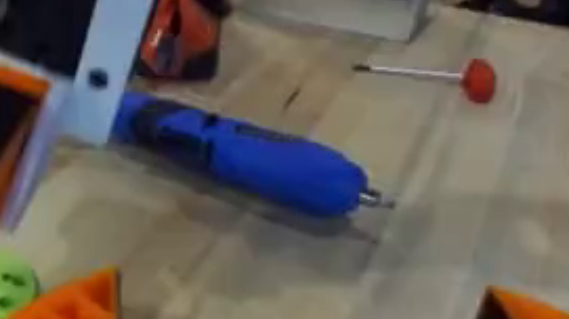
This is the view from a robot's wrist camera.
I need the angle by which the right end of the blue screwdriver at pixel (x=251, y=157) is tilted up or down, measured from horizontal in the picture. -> 19 degrees down
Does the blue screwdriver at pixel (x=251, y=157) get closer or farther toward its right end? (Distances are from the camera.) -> closer
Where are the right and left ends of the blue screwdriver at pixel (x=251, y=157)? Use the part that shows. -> (x=391, y=205) and (x=118, y=111)
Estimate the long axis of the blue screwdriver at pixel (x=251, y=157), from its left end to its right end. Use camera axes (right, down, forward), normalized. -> [0.89, 0.32, -0.33]
